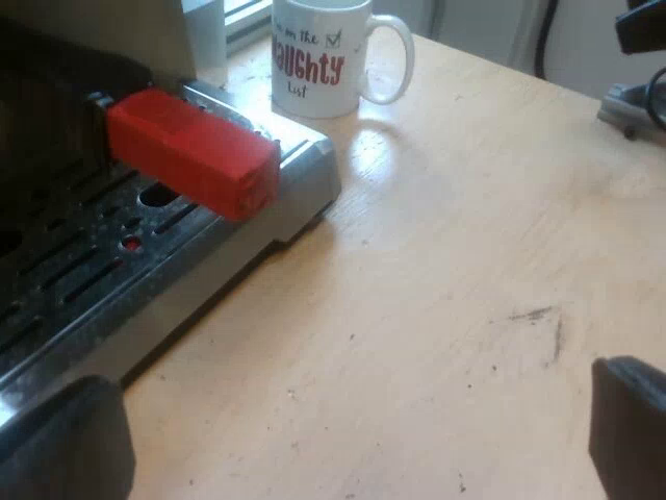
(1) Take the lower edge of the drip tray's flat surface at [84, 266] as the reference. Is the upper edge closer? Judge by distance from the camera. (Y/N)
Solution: N
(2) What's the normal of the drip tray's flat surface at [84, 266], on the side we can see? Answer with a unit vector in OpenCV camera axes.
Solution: x=0.09, y=-0.72, z=-0.69
